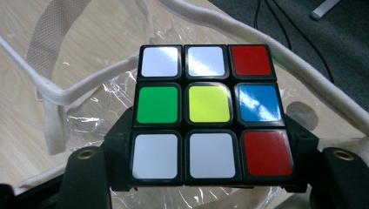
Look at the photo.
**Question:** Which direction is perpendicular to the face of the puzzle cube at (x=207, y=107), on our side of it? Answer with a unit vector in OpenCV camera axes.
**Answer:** [-0.01, -0.42, -0.91]

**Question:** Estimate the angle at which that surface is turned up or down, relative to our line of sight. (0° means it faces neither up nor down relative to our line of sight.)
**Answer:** 24° up

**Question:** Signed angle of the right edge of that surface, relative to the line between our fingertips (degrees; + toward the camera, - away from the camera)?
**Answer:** 1

